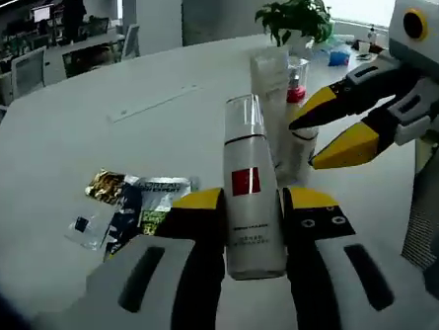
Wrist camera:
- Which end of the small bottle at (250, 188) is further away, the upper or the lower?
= upper
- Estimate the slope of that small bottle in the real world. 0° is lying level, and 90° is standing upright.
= 16°
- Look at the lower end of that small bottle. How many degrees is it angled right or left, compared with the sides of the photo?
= right by 5°
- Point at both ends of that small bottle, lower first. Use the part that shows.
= (258, 279) and (243, 95)
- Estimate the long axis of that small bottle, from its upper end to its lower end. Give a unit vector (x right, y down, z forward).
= (-0.03, 0.86, -0.51)
